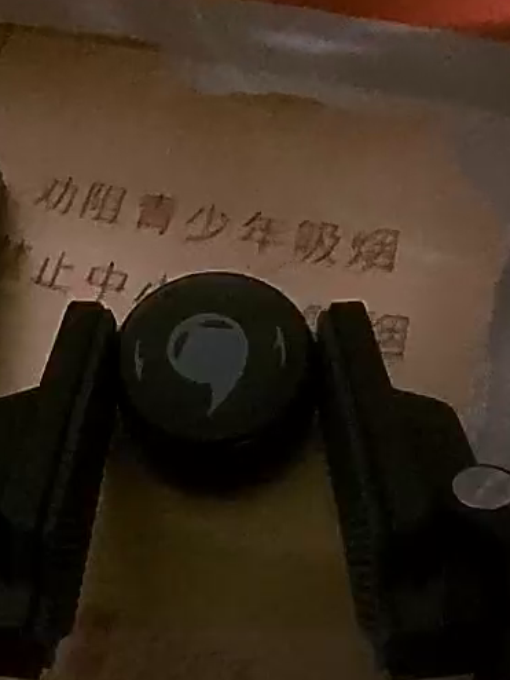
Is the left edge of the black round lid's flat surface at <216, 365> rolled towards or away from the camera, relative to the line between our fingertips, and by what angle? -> Away by 2°.
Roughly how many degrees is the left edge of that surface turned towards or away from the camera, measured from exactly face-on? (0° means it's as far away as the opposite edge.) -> Away by 3°.
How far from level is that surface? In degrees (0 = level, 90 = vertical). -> 5°.
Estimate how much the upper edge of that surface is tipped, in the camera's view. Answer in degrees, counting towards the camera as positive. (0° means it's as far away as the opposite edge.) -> -20
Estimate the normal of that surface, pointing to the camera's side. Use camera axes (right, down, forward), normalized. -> x=-0.01, y=-0.37, z=-0.93
